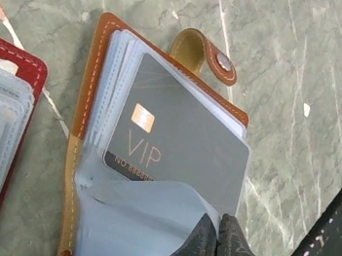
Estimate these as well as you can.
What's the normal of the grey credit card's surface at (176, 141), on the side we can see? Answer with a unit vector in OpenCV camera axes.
(0.68, -0.04, -0.73)
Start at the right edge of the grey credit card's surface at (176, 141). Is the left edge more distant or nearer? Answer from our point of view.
nearer
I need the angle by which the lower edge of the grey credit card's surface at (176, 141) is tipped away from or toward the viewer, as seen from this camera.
toward by 1 degree
